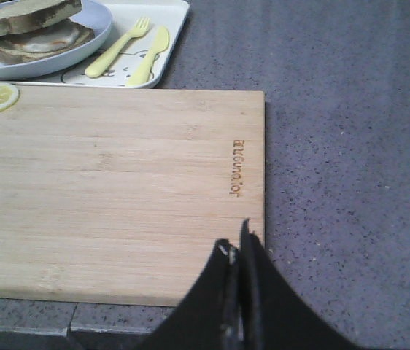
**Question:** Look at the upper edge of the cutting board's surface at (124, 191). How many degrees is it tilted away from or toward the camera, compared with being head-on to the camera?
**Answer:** 42 degrees away

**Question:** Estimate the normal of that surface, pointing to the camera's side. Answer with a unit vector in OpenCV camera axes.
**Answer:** (-0.07, -0.69, -0.72)

